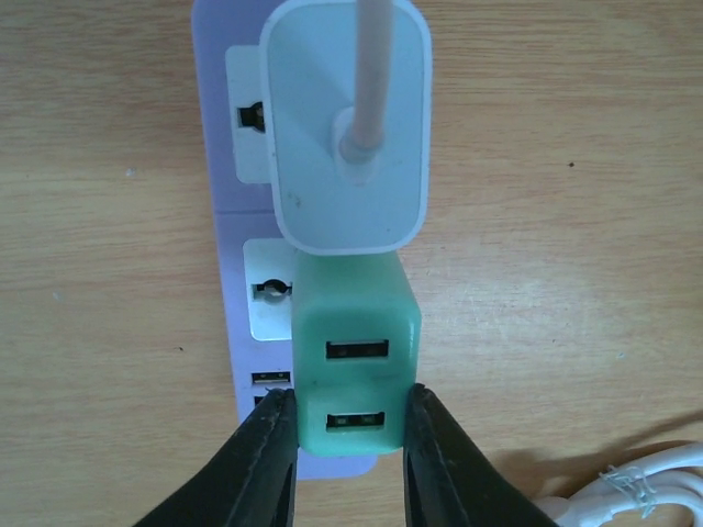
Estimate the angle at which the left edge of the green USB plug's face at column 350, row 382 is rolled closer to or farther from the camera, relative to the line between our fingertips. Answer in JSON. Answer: {"direction": "closer", "degrees": 4}
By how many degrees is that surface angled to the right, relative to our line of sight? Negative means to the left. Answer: 4
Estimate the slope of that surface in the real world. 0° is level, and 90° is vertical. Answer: 2°.
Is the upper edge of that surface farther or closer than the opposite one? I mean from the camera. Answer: Closer.
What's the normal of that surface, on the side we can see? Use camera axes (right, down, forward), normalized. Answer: [0.05, 0.35, -0.93]
